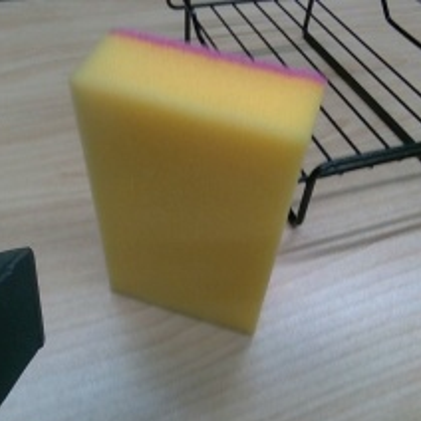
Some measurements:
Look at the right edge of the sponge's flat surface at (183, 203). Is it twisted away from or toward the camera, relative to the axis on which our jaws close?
Toward the camera
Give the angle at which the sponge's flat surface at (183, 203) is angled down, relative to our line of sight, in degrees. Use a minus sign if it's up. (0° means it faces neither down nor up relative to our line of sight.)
45
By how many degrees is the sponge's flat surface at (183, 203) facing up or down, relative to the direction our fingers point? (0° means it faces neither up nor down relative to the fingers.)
31 deg down
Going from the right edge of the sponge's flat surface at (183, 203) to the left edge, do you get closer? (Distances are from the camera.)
No
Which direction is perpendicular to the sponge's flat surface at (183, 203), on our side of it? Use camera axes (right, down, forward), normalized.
(-0.28, 0.68, -0.68)
